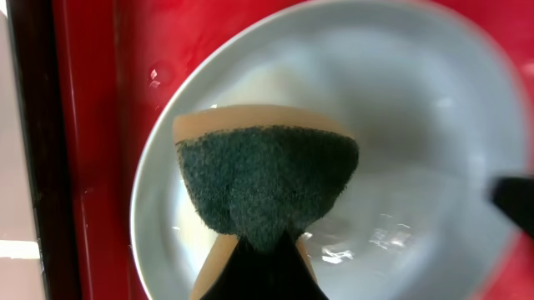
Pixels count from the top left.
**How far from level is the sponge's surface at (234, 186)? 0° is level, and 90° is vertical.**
15°

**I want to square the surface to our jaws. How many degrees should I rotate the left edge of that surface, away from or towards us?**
turn it 4° towards us

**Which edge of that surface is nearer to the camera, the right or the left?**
right

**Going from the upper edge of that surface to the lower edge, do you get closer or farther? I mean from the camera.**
farther

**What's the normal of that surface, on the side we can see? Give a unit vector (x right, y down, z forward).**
[-0.08, 0.20, -0.98]

